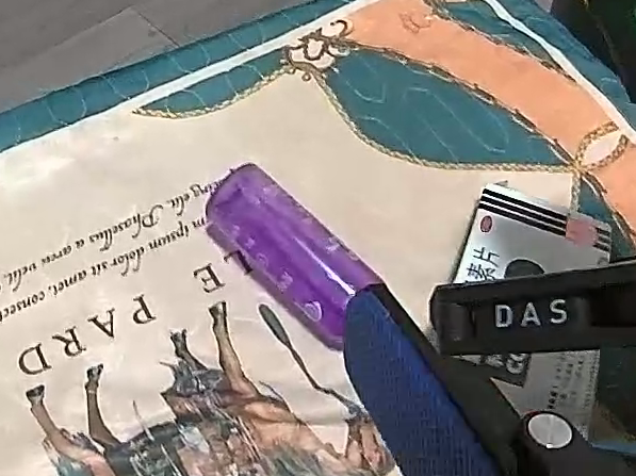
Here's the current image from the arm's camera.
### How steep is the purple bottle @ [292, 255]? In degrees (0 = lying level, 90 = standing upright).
6°

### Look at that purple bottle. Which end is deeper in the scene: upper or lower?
The upper end

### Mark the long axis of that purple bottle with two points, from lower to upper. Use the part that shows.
[360, 330] and [222, 180]

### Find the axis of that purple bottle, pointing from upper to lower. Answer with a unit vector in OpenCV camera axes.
[0.68, 0.69, -0.24]

